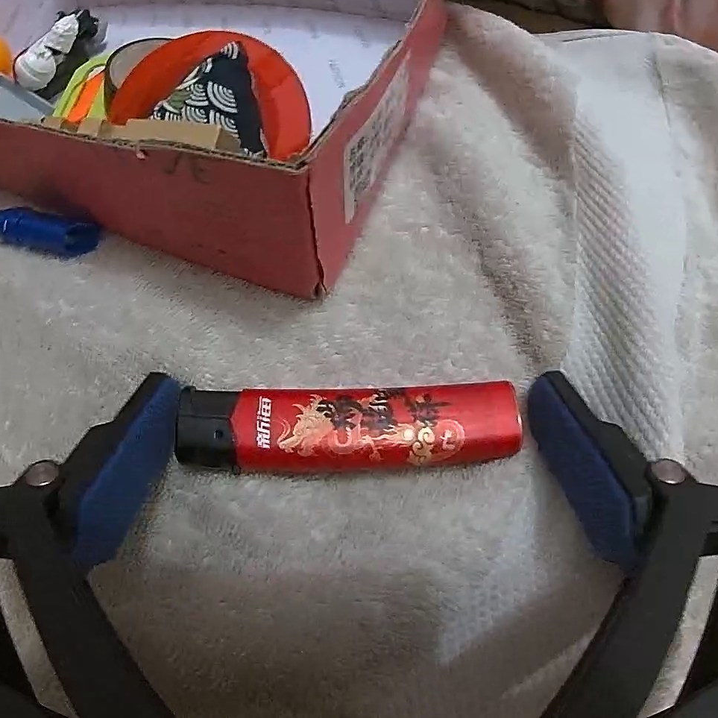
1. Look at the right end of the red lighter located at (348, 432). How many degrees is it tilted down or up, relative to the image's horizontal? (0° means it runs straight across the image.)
2 degrees up
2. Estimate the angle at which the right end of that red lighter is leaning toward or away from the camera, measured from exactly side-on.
1 degree away from the camera
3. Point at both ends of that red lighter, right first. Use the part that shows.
(520, 417) and (175, 429)
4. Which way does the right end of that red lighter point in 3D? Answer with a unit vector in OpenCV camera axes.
[1.00, -0.04, 0.04]
